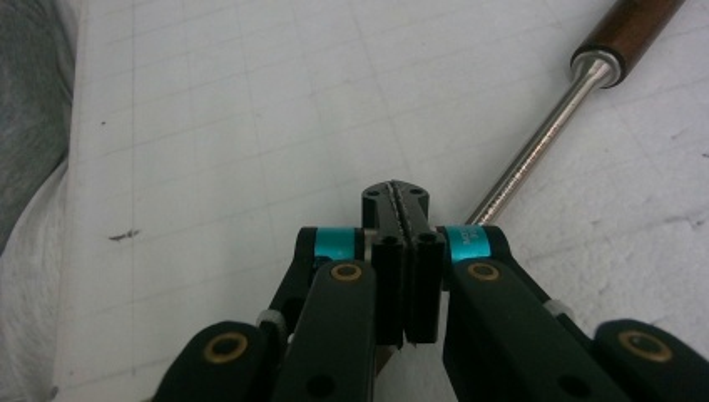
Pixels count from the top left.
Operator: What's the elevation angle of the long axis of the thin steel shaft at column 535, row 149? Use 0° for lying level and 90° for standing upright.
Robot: 4 deg
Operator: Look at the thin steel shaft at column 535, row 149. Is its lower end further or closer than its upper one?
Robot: closer
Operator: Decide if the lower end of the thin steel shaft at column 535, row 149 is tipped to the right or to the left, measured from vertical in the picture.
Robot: to the left
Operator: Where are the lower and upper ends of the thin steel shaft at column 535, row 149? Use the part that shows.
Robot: column 475, row 229 and column 607, row 54
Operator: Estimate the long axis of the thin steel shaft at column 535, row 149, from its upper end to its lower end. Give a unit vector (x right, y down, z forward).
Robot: (-0.64, 0.76, -0.15)
